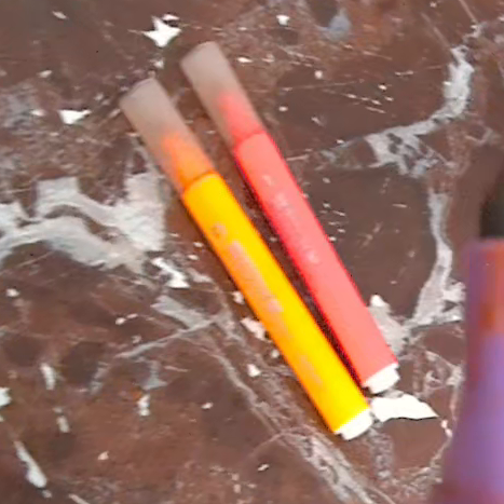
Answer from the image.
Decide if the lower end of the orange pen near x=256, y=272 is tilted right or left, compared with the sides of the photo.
Right.

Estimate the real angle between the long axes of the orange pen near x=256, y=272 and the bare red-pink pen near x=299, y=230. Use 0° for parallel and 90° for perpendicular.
4°.

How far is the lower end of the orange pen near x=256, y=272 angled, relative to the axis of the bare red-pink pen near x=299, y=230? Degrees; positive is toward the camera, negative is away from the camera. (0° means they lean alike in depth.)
-1

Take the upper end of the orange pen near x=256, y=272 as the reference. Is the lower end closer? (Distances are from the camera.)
Yes.

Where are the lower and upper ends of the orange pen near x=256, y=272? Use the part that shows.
x=361, y=433 and x=133, y=86

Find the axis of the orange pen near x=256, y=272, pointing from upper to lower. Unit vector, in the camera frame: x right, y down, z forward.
(0.54, 0.81, -0.22)

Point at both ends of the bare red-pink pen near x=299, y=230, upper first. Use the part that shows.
x=196, y=47 and x=388, y=388

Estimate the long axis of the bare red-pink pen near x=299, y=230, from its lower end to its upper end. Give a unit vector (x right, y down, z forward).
(-0.48, -0.84, 0.25)

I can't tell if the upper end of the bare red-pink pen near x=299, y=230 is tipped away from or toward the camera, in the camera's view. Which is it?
Away.

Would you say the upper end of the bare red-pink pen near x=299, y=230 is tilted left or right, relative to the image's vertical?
Left.

